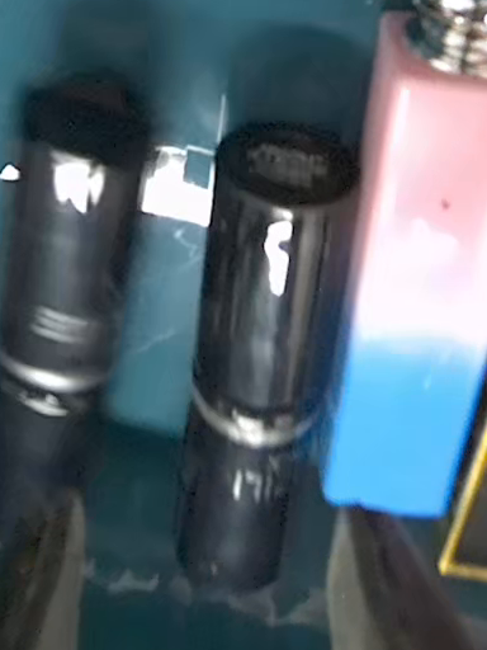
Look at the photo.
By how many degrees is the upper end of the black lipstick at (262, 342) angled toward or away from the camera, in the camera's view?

Toward the camera by 43 deg

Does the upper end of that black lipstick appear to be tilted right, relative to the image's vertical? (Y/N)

Y

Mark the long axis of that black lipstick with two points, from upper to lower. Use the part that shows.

(303, 123) and (215, 594)

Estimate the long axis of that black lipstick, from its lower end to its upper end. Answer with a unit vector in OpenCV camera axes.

x=0.15, y=-0.75, z=-0.64

